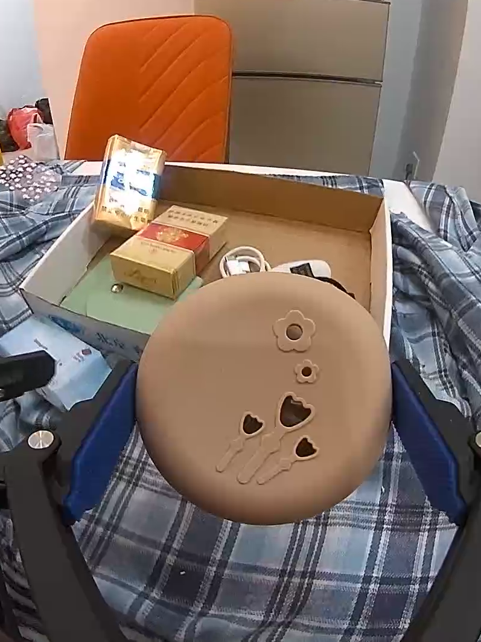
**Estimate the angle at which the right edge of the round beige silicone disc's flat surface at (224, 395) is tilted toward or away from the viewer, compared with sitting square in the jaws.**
3° toward the viewer.

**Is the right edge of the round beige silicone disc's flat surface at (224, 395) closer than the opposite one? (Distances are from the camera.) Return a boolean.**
True

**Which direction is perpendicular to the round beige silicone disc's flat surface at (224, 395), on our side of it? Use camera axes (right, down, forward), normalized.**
x=-0.11, y=-0.27, z=-0.96

